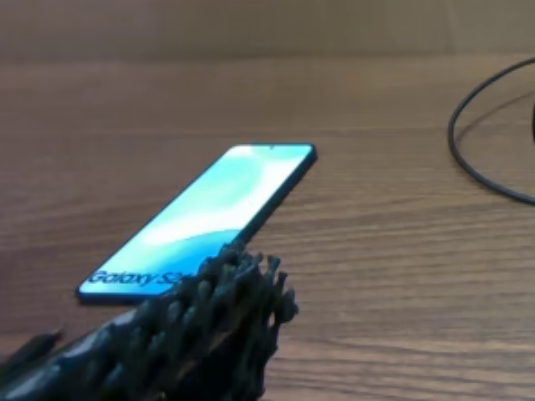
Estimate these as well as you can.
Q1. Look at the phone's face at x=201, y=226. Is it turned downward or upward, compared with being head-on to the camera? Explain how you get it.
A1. Normal (right, down, forward): (-0.30, -0.80, -0.52)
Result: Upward

